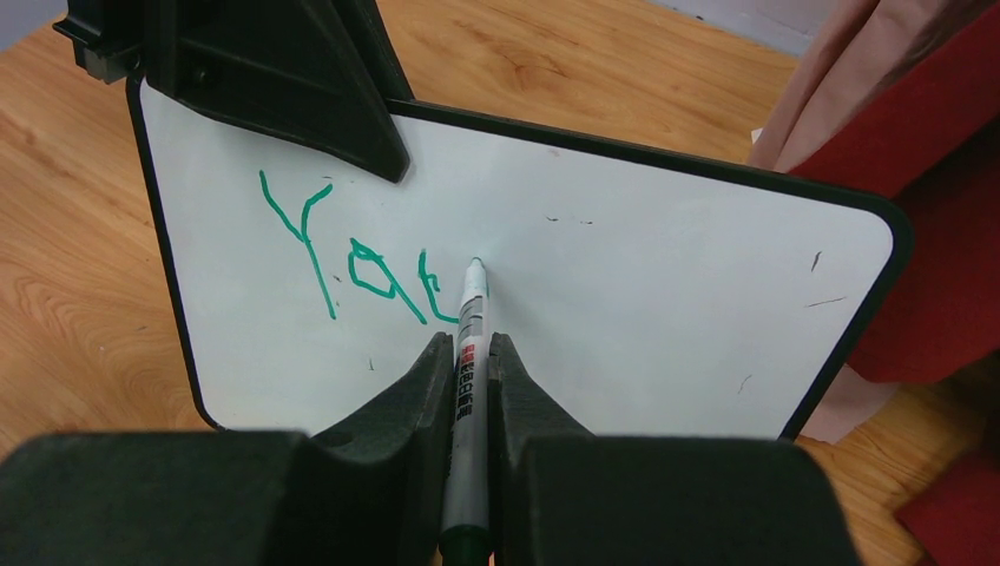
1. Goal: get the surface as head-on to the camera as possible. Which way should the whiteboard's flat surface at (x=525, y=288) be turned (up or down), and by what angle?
turn it up by 27°
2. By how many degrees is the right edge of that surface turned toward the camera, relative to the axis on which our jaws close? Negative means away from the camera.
15
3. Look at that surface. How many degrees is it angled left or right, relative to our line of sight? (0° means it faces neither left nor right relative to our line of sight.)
left by 13°
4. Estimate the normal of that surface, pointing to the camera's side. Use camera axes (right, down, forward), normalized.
(-0.25, 0.44, -0.86)
